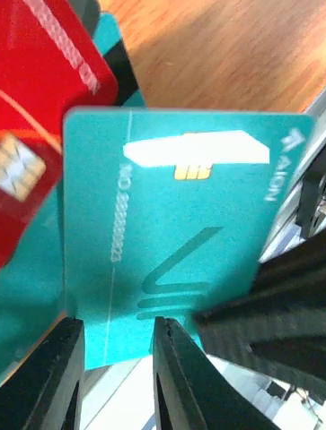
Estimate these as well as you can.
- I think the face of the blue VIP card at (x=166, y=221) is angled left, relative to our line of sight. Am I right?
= no
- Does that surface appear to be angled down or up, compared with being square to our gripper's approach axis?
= down
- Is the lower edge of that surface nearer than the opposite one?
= no
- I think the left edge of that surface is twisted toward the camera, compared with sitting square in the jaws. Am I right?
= yes
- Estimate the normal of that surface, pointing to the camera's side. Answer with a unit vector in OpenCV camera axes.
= (0.32, 0.58, -0.75)
